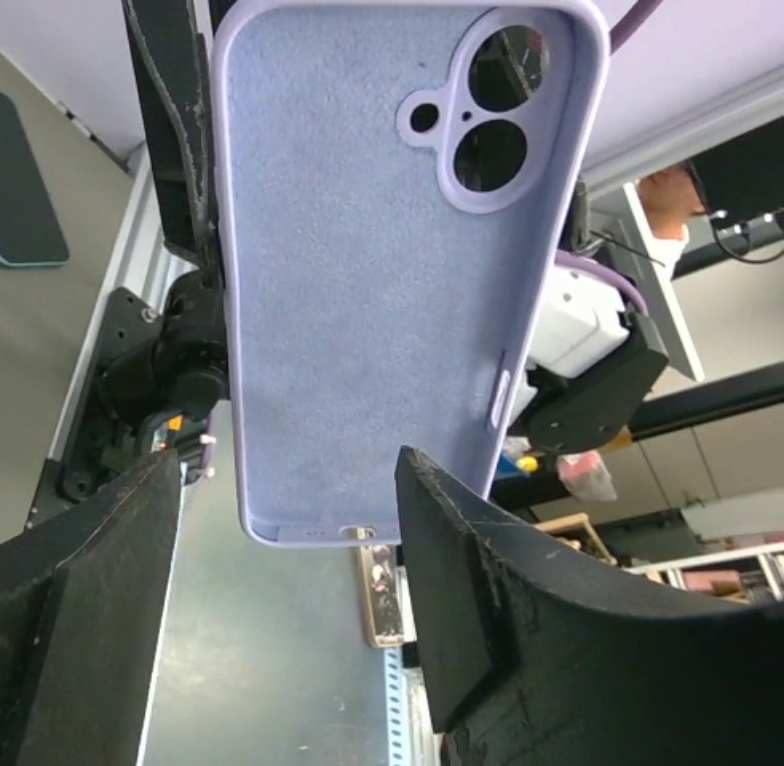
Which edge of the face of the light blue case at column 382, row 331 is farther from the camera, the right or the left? The right edge
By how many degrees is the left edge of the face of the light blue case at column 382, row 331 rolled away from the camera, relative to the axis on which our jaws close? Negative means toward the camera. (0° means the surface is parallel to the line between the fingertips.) 0
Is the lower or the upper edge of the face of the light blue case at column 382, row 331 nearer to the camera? The upper edge
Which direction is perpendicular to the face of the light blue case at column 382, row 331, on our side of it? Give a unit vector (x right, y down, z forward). x=0.14, y=0.53, z=-0.84
